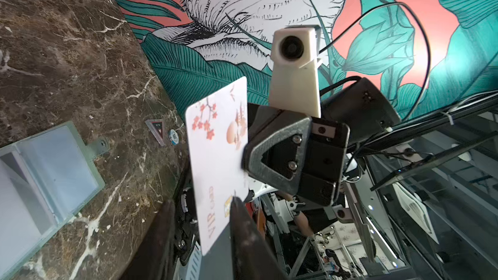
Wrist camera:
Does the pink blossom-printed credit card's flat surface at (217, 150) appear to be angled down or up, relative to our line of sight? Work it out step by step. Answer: Normal (right, down, forward): [0.88, 0.26, -0.40]
Result: Down.
